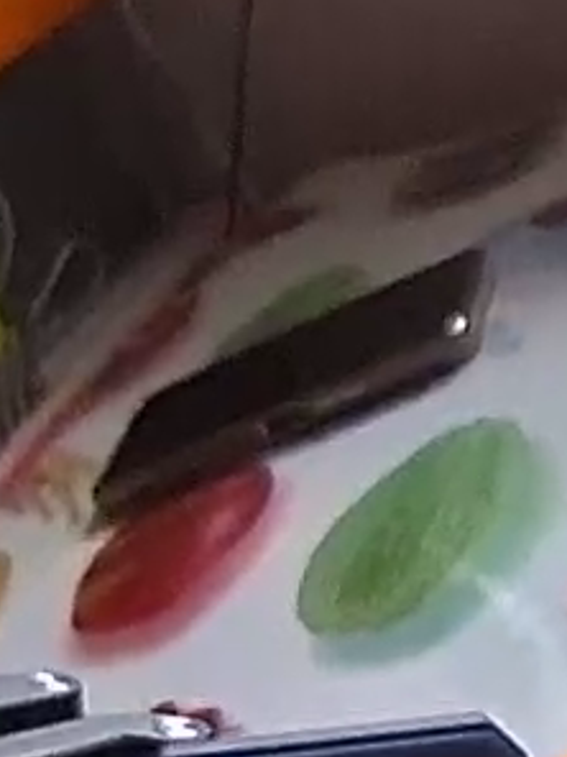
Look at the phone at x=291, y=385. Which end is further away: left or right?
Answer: Left
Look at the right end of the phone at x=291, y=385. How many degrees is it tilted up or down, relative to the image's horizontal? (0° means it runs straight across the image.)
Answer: Up by 25°
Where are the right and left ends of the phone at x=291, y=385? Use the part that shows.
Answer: x=500, y=292 and x=86, y=485
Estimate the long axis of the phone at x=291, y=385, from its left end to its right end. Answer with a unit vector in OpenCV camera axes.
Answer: x=0.85, y=-0.36, z=-0.38
